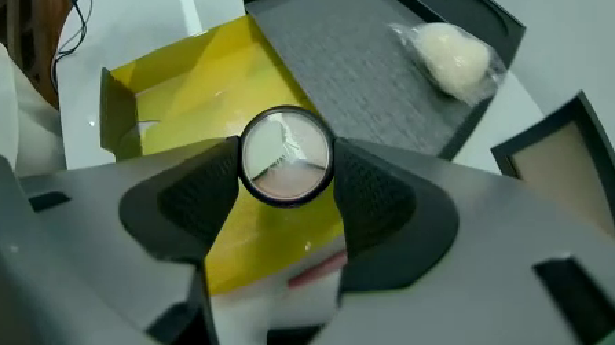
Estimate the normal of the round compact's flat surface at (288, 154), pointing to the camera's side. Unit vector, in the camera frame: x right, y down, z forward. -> x=0.11, y=0.05, z=-0.99
